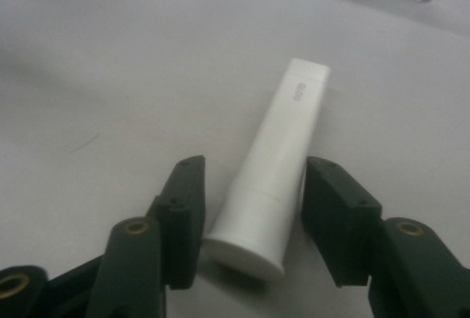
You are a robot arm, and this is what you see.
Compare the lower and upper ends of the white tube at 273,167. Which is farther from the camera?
Upper
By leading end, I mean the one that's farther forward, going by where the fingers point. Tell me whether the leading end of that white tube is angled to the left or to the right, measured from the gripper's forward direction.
Right
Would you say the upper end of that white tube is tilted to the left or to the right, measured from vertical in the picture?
Right
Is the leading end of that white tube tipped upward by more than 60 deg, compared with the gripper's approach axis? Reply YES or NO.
NO
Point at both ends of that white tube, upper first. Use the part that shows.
309,62 and 238,270
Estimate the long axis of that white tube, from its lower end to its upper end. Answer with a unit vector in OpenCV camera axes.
(0.34, -0.77, 0.54)
